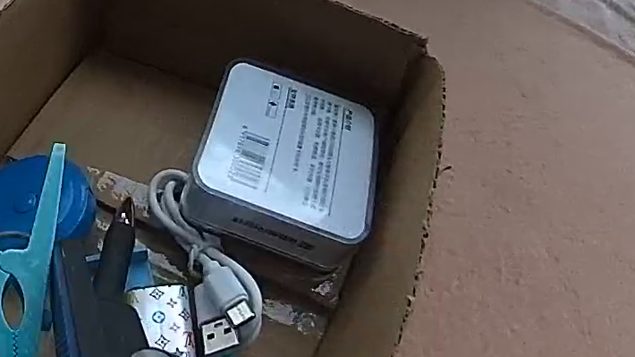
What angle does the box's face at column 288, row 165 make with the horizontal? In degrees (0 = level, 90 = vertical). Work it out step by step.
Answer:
Normal (right, down, forward): x=0.37, y=-0.54, z=-0.76
Up: x=0.25, y=-0.54, z=-0.80
Result: 7 deg
